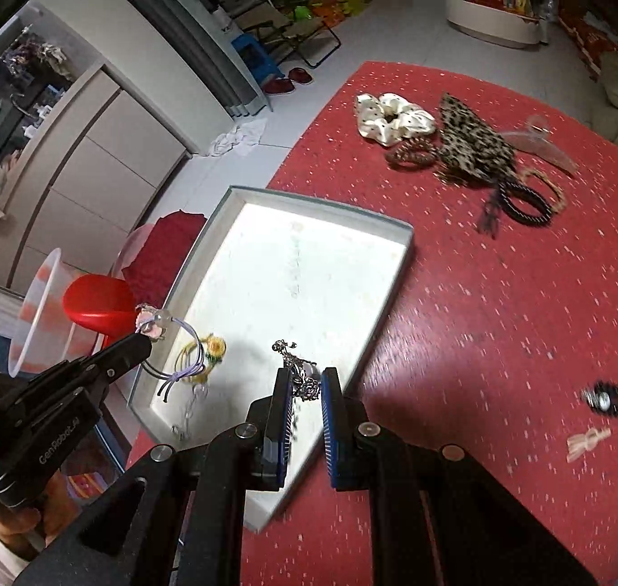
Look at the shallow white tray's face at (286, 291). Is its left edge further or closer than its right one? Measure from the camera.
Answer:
further
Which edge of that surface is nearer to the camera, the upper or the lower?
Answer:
lower
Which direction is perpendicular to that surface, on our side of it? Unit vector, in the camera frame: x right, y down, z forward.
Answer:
(-0.34, -0.30, -0.89)
